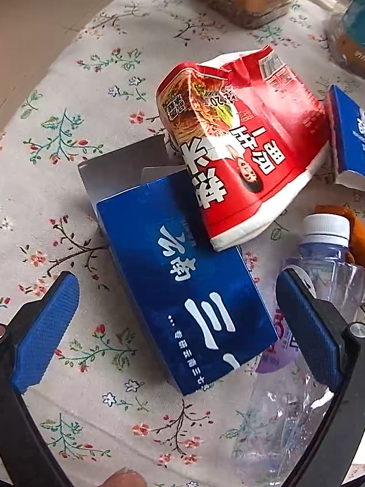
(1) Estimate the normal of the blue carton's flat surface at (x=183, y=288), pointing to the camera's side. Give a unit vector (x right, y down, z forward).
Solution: [0.11, -0.13, -0.99]
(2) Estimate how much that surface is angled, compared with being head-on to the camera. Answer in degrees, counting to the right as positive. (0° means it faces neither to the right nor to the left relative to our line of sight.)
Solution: 6
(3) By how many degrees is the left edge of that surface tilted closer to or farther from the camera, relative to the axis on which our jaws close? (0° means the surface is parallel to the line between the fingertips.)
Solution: Closer by 4 degrees.
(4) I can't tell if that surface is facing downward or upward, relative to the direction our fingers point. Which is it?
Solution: Up.
